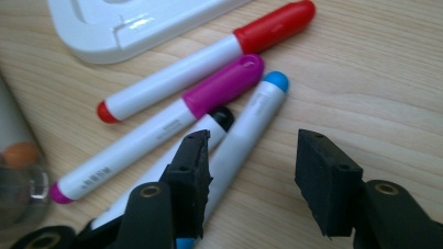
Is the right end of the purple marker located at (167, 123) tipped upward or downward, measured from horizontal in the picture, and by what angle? 33 degrees up.
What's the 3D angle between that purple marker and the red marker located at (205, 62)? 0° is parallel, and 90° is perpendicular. 8 degrees.
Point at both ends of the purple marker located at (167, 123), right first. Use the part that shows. (262, 61) and (53, 198)
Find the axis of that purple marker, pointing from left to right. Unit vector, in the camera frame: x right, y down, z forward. [0.84, -0.55, -0.04]
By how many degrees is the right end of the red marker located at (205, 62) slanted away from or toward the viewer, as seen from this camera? 3 degrees toward.
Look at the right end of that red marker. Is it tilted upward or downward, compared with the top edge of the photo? Up.
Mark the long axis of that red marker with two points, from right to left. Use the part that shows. (314, 6) and (99, 117)
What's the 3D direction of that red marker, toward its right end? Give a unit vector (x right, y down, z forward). [0.89, -0.44, -0.10]
